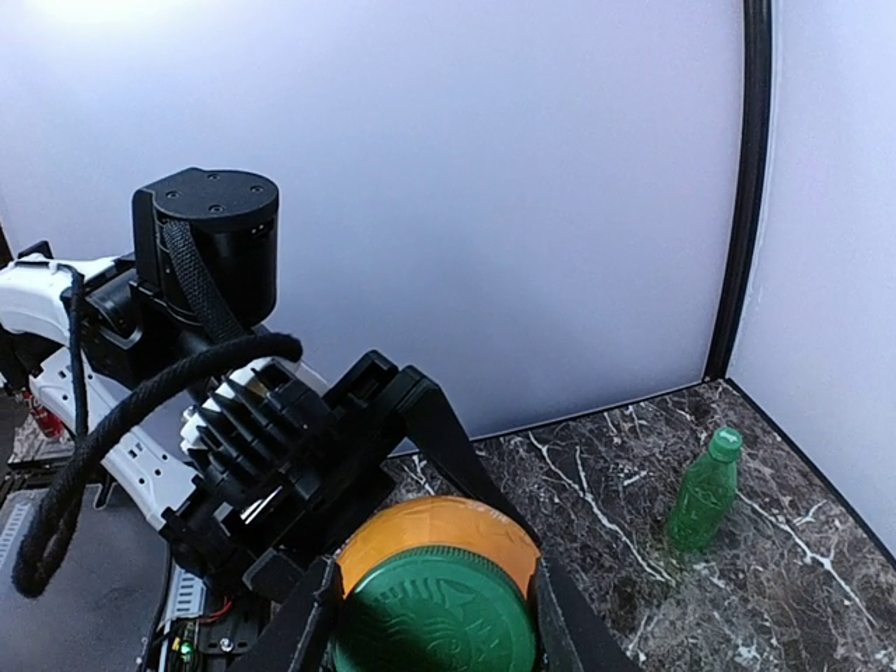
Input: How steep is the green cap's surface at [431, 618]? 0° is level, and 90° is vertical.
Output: 48 degrees
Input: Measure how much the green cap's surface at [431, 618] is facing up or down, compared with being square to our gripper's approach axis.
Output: 36 degrees up
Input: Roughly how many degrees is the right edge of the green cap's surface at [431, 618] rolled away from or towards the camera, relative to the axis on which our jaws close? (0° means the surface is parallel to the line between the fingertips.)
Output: 5 degrees towards
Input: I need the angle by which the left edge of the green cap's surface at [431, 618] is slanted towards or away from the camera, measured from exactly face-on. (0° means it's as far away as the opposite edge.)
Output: 6 degrees away
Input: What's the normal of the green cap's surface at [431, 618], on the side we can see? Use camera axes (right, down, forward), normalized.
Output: x=-0.06, y=-0.18, z=-0.98
